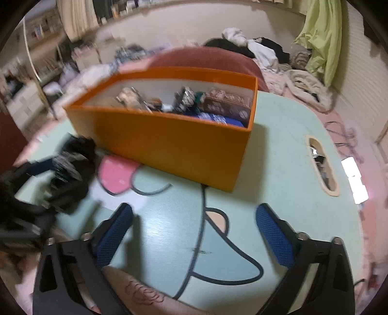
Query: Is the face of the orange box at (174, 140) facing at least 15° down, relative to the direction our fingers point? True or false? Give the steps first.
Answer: Normal (right, down, forward): x=-0.38, y=0.71, z=-0.60
Fingers: x=-0.01, y=-0.22, z=0.98
Result: True.
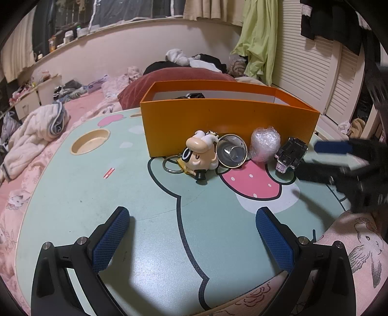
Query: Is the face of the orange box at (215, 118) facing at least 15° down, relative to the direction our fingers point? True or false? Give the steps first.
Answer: Normal (right, down, forward): x=0.11, y=0.64, z=-0.76
Fingers: x=-0.02, y=-0.22, z=0.98
Result: True.
